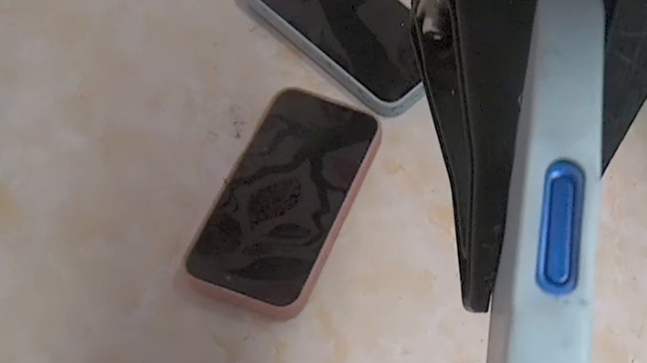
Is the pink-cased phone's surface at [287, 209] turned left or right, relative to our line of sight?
Left.

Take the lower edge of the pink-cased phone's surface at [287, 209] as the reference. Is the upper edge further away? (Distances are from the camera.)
Yes.

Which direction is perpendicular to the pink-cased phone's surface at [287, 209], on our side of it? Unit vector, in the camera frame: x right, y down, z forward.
[-0.11, -0.67, -0.74]

